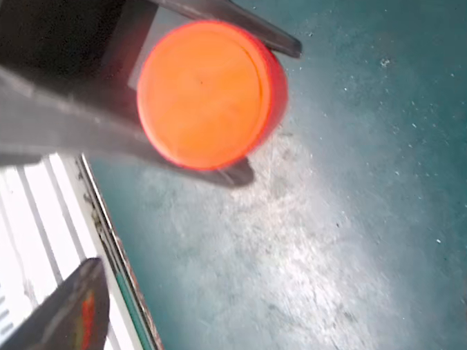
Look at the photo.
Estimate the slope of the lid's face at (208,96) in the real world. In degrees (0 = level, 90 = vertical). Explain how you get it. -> Normal (right, down, forward): [-0.17, 0.05, -0.98]
Up: [-0.43, 0.12, -0.89]
Result: 17°
